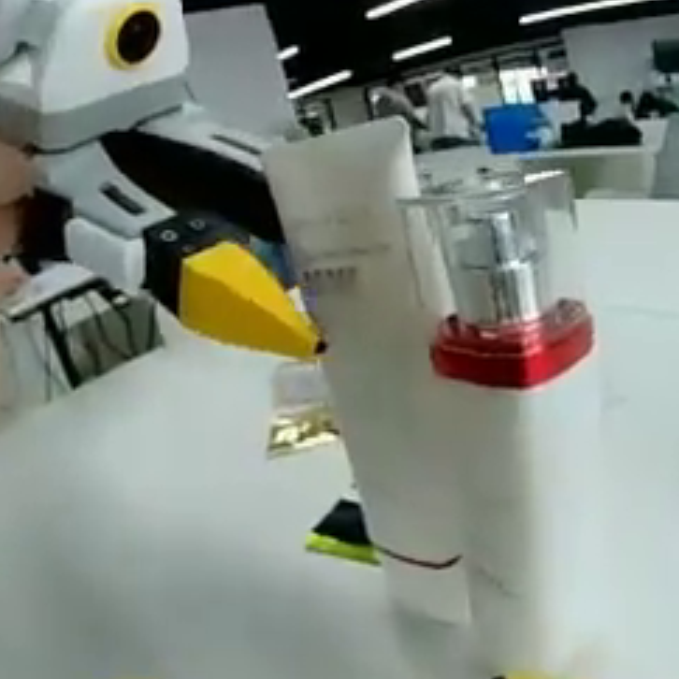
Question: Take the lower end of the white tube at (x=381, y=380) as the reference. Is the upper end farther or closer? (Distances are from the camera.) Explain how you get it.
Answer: Ends: upper (x=318, y=134); lower (x=437, y=629)
Axis, lower to upper (right, down, forward): (-0.24, -0.94, -0.24)
Result: Closer.

